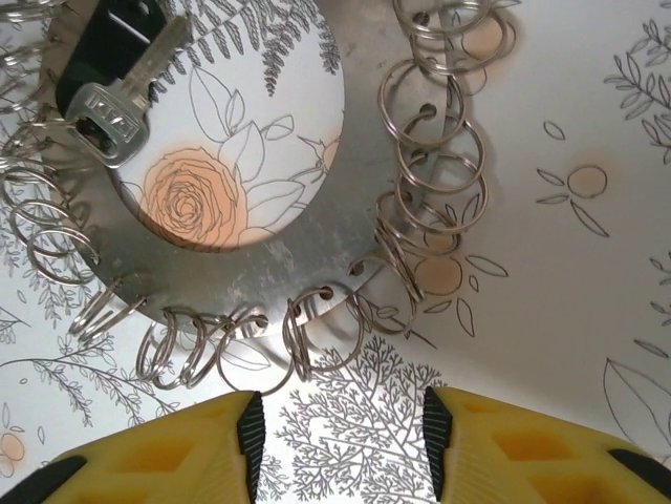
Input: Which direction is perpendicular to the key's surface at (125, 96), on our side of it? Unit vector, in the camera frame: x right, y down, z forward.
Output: x=-0.13, y=0.18, z=-0.98
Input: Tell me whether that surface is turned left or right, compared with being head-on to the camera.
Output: Left.
